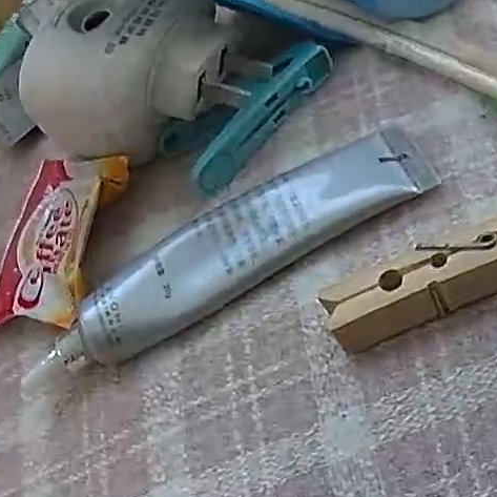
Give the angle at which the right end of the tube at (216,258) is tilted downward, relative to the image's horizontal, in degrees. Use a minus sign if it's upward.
-31

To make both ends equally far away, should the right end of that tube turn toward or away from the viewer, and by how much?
turn it 8° away from the viewer

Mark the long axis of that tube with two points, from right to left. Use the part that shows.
(424,149) and (26,392)

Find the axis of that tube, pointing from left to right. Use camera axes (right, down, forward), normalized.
x=0.88, y=-0.48, z=-0.08

